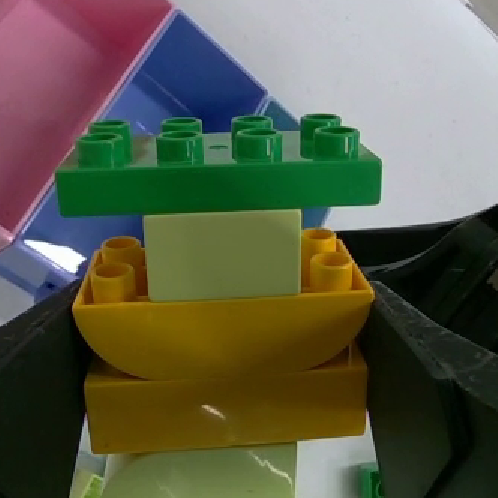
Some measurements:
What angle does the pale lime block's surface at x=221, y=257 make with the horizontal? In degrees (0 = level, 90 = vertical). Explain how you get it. Normal (right, down, forward): [0.08, 0.35, -0.93]
Up: [0.57, -0.15, -0.81]
Result: 42 degrees
